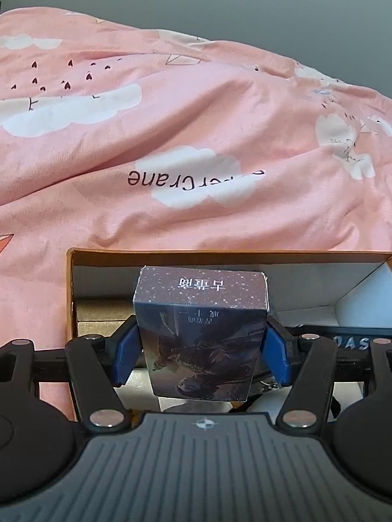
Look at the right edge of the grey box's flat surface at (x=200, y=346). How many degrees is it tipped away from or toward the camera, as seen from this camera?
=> 4° toward the camera
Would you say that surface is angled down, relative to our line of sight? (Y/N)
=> Y
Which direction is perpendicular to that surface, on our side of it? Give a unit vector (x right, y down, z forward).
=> (-0.06, 0.53, -0.84)
